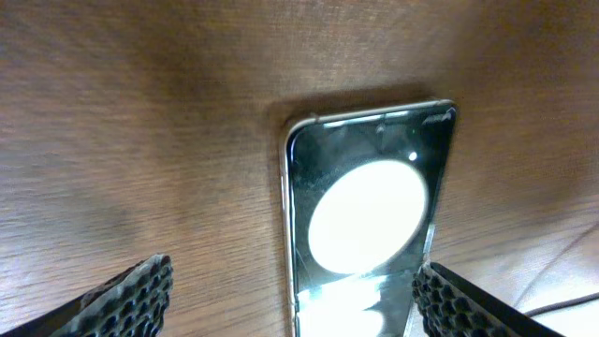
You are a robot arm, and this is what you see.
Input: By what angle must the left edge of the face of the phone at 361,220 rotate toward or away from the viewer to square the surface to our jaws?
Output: turn it 20° away from the viewer
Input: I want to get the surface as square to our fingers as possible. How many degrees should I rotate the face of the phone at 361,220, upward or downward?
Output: turn it 1° upward
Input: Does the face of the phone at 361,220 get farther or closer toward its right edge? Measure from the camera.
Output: farther
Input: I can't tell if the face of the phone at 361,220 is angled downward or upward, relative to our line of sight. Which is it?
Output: downward
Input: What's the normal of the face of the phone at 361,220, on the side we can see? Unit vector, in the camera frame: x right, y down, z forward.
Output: [0.33, 0.44, -0.84]
